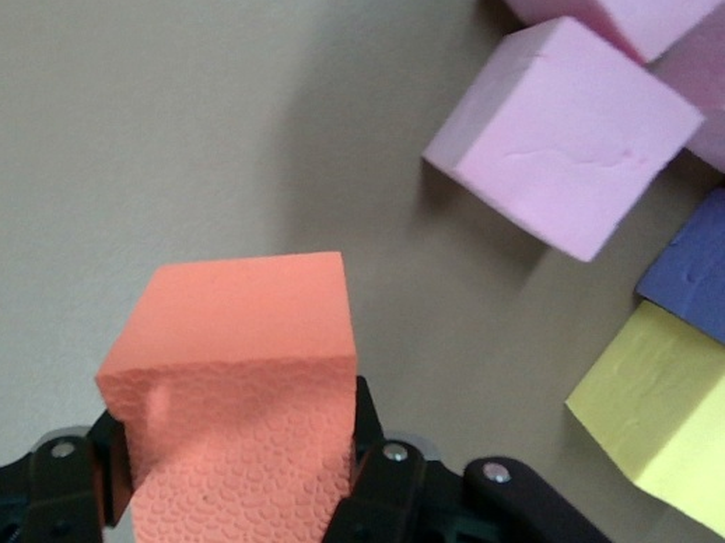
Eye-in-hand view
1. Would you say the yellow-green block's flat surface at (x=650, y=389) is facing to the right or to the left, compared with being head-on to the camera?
To the left
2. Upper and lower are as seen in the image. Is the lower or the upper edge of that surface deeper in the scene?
The upper edge
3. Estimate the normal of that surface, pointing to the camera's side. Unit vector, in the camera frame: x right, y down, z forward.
x=-0.84, y=-0.50, z=-0.23
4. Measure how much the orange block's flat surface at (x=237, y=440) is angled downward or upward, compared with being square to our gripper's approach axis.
Downward by 11°
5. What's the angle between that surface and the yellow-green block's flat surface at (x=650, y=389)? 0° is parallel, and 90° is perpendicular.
88°
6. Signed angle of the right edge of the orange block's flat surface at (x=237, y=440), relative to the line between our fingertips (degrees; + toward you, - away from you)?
3
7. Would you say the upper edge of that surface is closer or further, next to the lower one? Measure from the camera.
Closer
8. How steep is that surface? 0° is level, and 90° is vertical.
5°
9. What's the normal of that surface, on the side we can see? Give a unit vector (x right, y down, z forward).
x=0.08, y=0.38, z=-0.92
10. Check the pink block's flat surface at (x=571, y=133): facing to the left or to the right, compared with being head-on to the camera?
To the right
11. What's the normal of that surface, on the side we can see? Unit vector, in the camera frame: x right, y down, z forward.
x=0.10, y=0.27, z=-0.96
